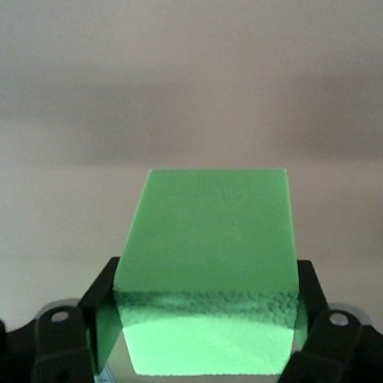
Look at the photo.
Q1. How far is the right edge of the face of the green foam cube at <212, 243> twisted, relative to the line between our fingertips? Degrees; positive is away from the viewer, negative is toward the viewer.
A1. 1

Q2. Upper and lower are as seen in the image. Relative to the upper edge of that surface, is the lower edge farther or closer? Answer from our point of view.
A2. Closer.

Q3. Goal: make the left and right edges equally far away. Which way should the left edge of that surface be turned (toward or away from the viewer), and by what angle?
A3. Turn it 3 deg toward the viewer.

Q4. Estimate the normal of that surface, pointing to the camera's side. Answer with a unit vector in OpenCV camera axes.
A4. x=-0.08, y=-0.71, z=-0.70

